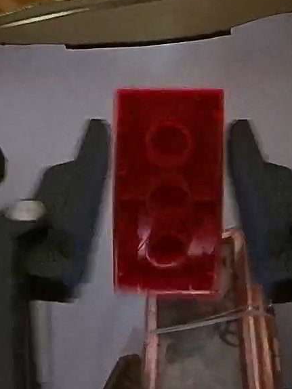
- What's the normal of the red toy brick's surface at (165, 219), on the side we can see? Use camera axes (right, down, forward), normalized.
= [-0.10, 0.24, -0.97]
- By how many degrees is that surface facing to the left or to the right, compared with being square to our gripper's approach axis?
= to the left by 3°
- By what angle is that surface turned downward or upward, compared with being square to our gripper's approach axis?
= upward by 25°
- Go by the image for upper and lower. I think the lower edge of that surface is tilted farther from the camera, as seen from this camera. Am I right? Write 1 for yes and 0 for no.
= 1
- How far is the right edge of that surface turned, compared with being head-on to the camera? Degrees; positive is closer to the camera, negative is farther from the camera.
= 3
